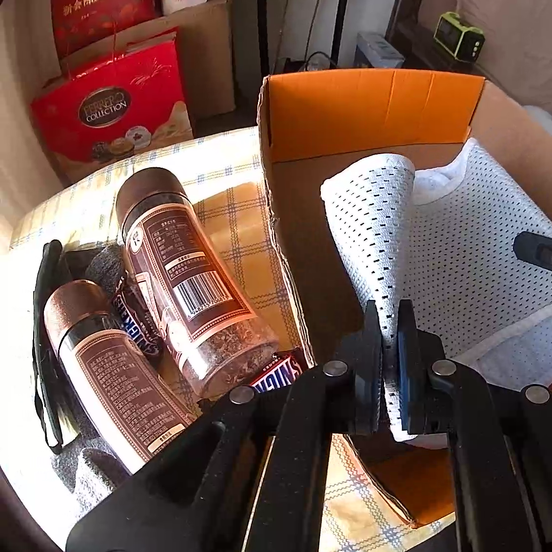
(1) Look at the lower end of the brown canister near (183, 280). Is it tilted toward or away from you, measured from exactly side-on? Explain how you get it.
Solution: Ends: lower (245, 381); upper (140, 170)
Axis, upper to lower (right, down, forward): x=0.56, y=0.73, z=-0.40
Result: toward
